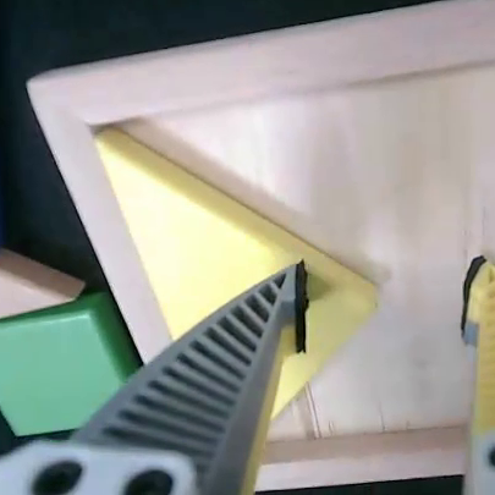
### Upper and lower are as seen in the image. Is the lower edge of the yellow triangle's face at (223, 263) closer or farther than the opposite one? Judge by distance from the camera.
farther

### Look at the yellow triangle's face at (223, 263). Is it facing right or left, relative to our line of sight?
left

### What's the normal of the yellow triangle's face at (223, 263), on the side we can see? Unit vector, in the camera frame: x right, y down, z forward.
(-0.16, 0.55, -0.82)

